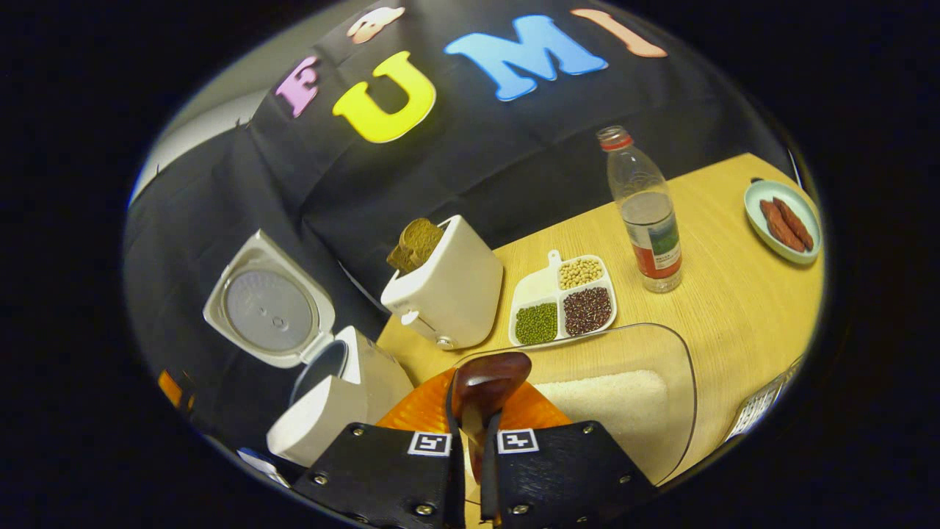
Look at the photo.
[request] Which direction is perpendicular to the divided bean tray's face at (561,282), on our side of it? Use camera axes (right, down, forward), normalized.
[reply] x=-0.62, y=-0.68, z=-0.40
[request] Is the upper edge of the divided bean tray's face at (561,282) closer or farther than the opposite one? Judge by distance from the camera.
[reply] farther
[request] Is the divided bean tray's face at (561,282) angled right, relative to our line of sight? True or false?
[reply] false
